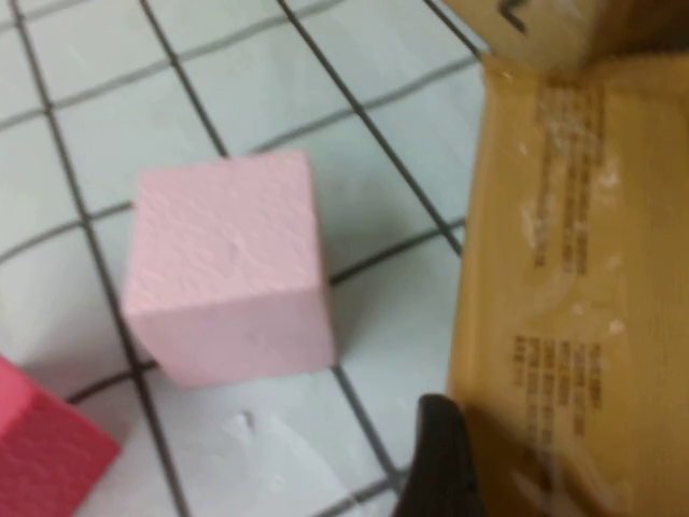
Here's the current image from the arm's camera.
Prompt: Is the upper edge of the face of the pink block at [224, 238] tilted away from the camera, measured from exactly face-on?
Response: yes

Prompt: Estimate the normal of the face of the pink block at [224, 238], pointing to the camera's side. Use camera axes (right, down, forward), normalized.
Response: [-0.07, -0.55, -0.83]

